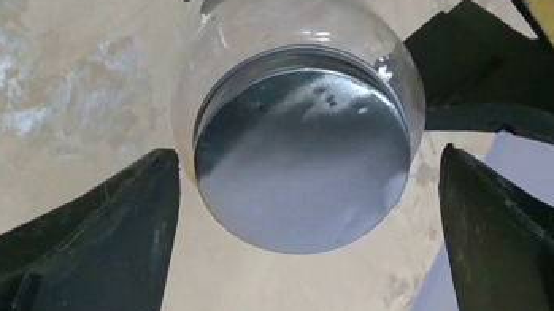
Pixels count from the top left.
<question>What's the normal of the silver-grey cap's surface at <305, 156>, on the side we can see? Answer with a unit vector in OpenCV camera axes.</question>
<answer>[0.04, 0.51, -0.86]</answer>
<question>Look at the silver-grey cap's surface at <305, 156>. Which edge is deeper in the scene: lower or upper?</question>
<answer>The lower edge</answer>
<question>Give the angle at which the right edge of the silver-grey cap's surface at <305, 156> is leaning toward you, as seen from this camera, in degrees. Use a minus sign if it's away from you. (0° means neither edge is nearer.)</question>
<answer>-5</answer>
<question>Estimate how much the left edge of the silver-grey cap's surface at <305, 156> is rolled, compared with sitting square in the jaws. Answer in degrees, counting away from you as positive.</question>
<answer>-5</answer>
